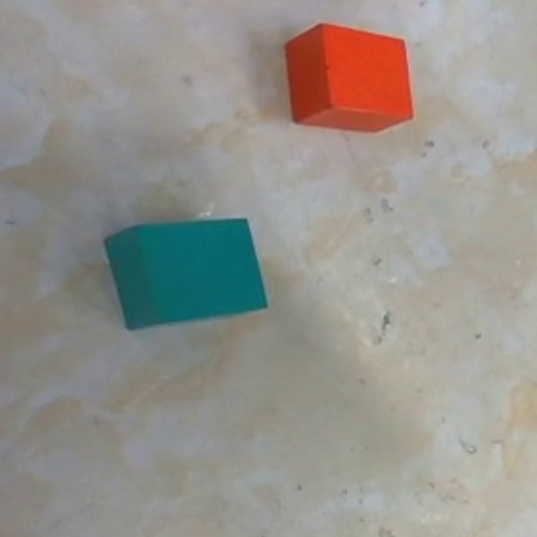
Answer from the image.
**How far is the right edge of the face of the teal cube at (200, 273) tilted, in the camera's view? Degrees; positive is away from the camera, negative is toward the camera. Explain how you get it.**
Normal (right, down, forward): [0.34, -0.12, -0.93]
Result: 17

